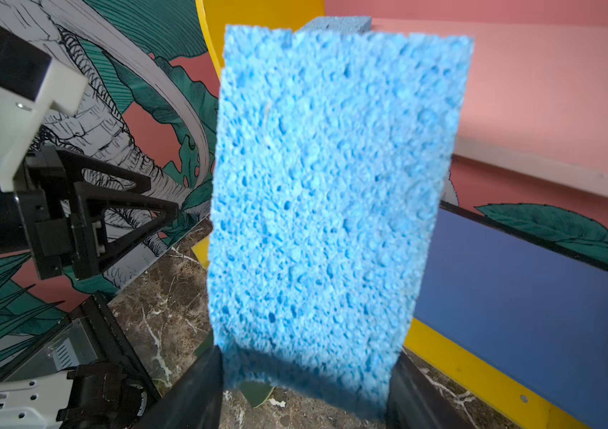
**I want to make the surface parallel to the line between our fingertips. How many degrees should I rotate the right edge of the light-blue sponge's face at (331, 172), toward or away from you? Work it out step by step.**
Normal (right, down, forward): x=-0.21, y=0.15, z=-0.97
Line between the fingertips: x=1.00, y=0.00, z=0.02
Result: Turn it away from me by 13 deg.

